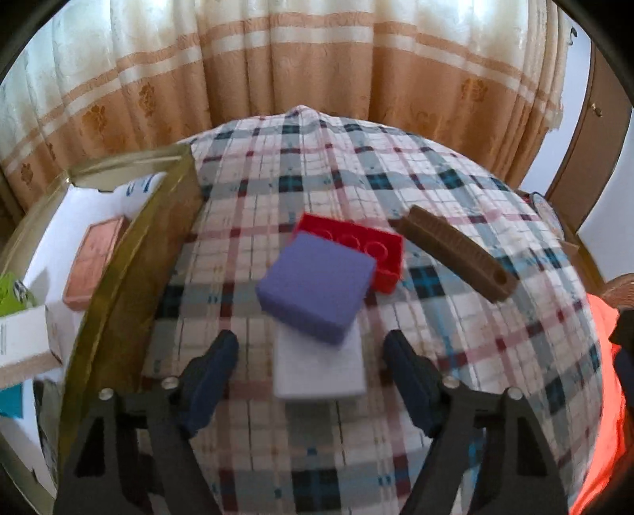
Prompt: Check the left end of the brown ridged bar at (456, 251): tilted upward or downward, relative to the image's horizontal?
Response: Upward

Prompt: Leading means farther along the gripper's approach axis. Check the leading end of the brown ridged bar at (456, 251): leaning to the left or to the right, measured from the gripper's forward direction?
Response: To the left

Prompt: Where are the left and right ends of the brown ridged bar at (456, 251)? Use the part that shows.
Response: (397, 210) and (510, 296)

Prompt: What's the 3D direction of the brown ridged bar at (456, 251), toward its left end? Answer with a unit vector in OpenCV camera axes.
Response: [-0.70, -0.57, 0.44]

